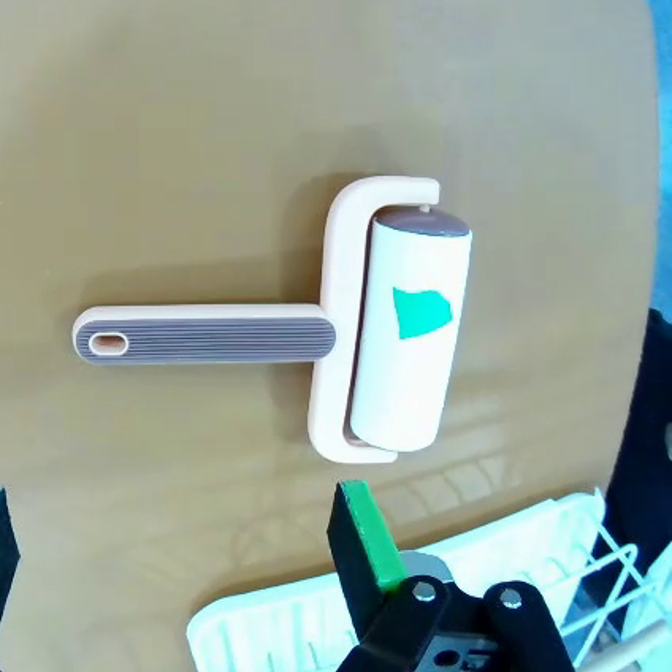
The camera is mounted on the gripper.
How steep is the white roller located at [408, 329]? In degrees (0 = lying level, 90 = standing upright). 1°
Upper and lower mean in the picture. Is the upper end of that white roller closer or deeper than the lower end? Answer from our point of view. closer
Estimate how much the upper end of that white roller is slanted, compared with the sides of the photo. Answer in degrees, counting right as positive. 8
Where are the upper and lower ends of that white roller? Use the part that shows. [421, 209] and [388, 449]
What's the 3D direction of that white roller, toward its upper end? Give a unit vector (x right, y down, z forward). (0.09, -0.93, -0.37)
